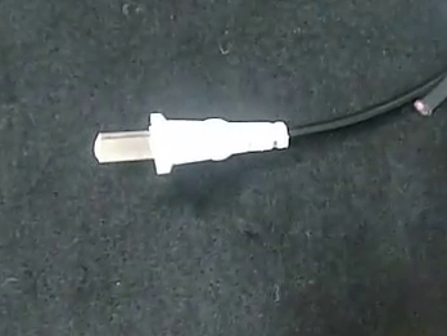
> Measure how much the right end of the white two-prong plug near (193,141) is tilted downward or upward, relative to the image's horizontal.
Upward by 4°
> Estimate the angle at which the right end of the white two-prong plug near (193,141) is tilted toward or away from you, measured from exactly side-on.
Away from me by 1°
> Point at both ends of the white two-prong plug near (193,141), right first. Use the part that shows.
(289,135) and (93,148)
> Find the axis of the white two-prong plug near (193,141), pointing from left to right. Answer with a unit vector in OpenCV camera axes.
[1.00, -0.08, 0.06]
